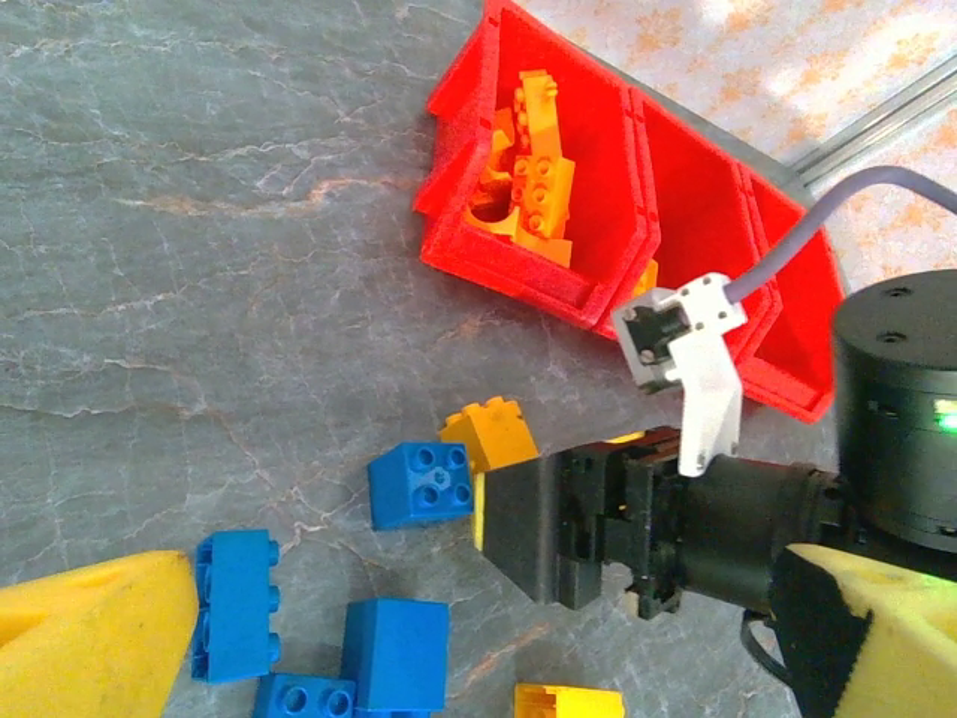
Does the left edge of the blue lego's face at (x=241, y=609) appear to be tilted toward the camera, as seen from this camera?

yes

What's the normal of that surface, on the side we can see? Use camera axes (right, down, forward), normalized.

x=0.52, y=-0.38, z=-0.76

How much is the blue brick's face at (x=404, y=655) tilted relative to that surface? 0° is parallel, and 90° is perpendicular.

1 degree

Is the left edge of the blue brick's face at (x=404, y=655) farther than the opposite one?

no

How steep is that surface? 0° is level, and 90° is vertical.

2 degrees

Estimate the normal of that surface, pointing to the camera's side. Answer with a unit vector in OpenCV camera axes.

x=0.53, y=-0.38, z=-0.76

